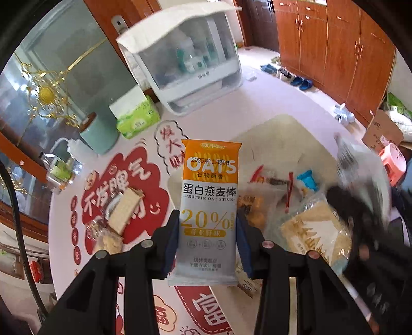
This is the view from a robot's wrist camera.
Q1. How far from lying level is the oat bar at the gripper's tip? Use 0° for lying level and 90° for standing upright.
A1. 7 degrees

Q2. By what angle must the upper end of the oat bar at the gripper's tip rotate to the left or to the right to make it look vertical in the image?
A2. Turn it to the left by 4 degrees

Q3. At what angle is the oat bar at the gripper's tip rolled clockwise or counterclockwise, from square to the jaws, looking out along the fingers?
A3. Clockwise by 5 degrees

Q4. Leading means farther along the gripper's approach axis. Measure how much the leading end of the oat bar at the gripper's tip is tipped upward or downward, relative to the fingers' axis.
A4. Upward by 55 degrees

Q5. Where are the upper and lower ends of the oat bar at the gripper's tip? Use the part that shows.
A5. (213, 140) and (201, 290)

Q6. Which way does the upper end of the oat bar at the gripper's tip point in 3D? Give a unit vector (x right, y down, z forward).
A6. [0.07, -0.93, 0.37]

